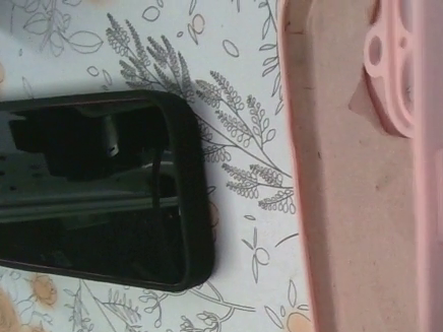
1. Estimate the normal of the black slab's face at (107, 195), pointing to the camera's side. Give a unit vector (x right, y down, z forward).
(-0.74, 0.04, -0.67)
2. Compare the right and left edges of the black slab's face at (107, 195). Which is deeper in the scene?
the left edge
